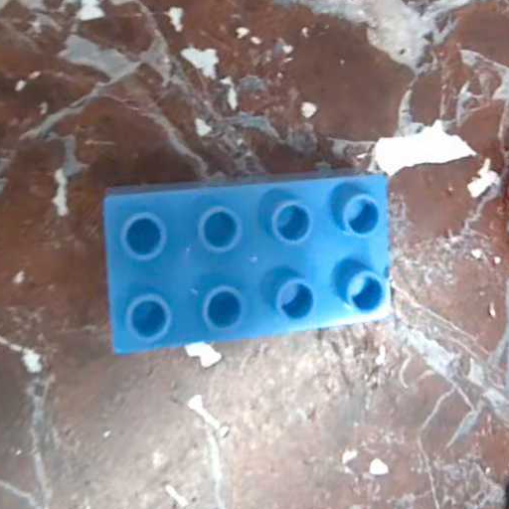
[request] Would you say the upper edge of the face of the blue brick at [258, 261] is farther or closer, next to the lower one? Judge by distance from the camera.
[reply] closer
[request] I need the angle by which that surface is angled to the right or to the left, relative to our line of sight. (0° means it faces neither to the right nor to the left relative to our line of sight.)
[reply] right by 13°
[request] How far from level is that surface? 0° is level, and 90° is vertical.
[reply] 2°
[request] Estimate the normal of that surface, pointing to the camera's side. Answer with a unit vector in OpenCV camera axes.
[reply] [0.21, 0.16, -0.96]
